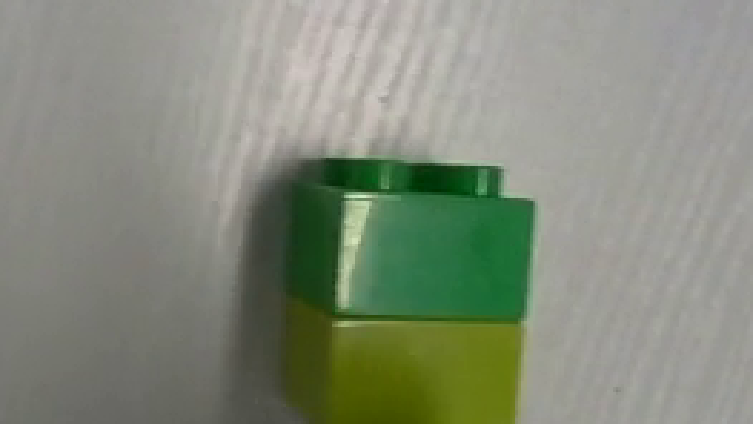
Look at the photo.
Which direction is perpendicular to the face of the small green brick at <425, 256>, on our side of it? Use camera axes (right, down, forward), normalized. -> (0.32, 0.05, -0.95)
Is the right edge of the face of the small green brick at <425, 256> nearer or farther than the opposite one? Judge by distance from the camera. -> Farther
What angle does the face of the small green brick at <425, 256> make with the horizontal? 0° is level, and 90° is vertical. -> 2°
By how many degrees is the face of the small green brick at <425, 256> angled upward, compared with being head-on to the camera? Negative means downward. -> -5
